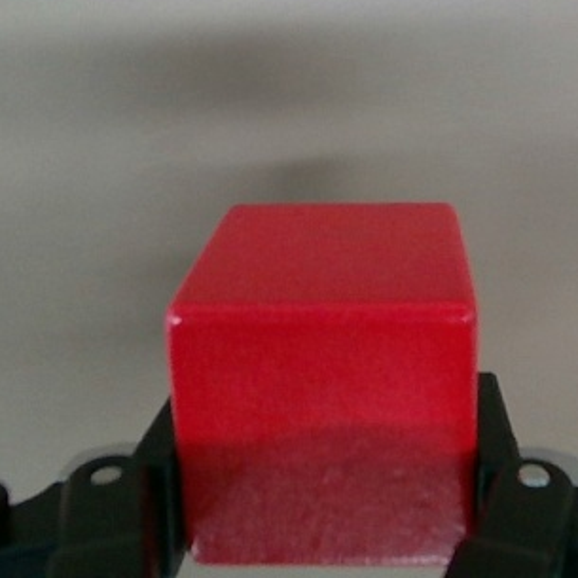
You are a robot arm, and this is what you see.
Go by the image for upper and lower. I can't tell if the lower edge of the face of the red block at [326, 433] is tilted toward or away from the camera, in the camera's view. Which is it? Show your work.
Normal (right, down, forward): (-0.13, 0.36, -0.92)
Result: Away.
